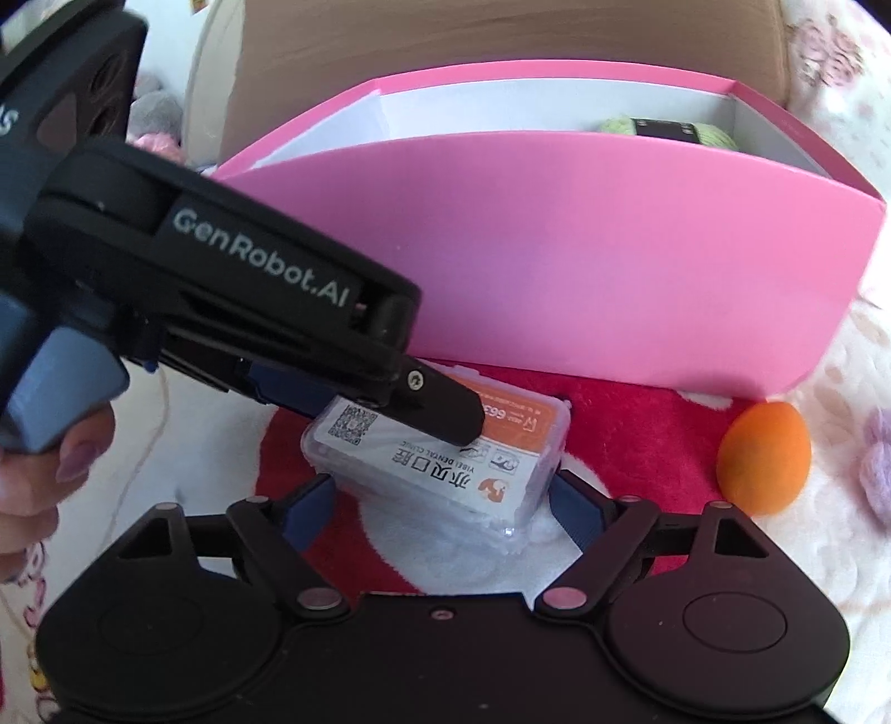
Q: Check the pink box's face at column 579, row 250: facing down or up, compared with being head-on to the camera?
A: down
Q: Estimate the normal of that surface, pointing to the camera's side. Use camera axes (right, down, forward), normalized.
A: [-0.30, 0.74, -0.60]
